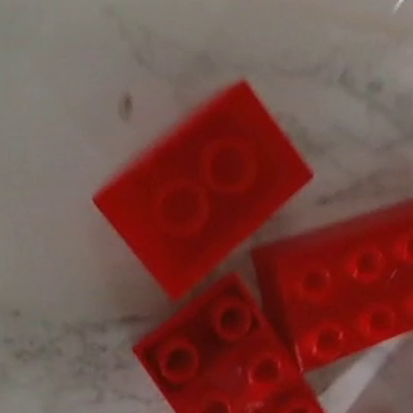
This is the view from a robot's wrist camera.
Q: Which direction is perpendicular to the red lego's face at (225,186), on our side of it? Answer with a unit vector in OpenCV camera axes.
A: [0.27, 0.08, -0.96]
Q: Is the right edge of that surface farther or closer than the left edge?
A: farther
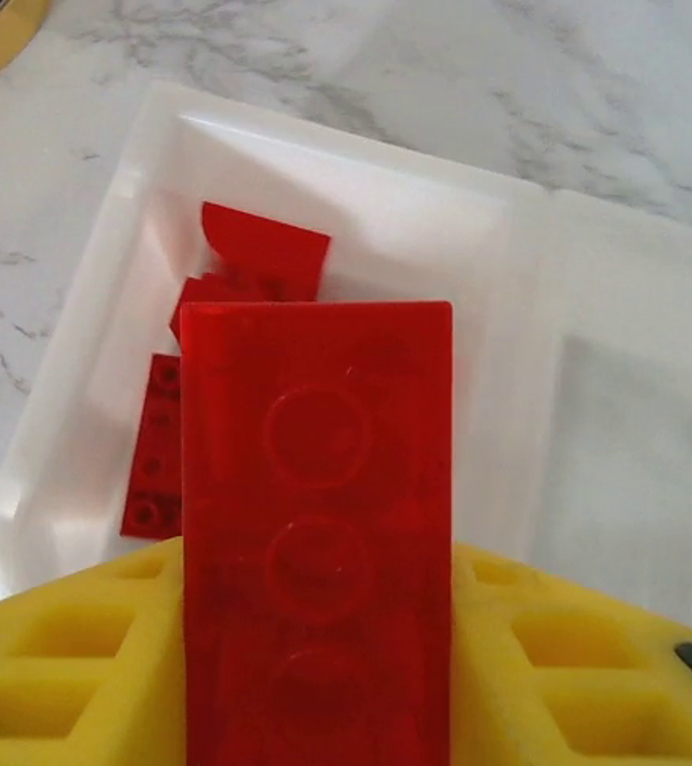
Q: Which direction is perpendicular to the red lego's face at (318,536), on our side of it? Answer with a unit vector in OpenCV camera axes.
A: [0.07, 0.04, -1.00]
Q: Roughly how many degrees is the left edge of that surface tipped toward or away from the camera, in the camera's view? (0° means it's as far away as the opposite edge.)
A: 2° toward the camera
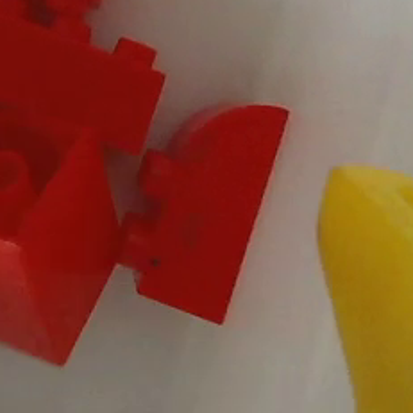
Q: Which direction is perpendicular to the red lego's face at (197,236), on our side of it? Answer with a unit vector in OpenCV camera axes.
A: [-0.08, 0.15, -0.98]
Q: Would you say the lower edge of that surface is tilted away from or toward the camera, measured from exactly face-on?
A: away from the camera
